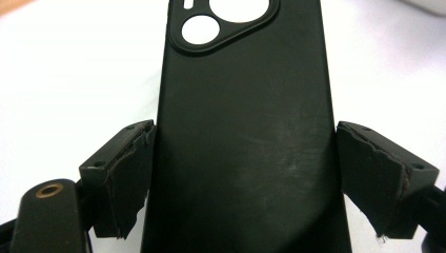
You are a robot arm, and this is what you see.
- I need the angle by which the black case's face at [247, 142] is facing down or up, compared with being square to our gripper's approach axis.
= up by 34 degrees
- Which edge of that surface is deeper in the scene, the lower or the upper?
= upper
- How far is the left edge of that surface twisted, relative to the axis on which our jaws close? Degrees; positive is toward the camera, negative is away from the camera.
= 1
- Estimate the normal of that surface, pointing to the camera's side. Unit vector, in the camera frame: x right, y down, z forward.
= [0.02, -0.29, -0.96]
